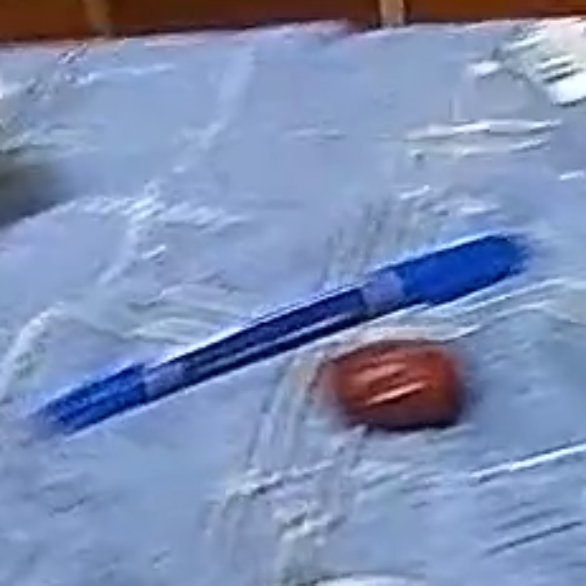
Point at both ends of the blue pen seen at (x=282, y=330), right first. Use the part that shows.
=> (x=525, y=246) and (x=45, y=427)
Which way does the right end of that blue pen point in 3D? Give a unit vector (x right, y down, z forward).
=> x=0.83, y=-0.31, z=0.46
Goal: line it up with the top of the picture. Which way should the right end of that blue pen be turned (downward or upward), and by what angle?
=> turn it down by 21°
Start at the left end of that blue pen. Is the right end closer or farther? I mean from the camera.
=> farther
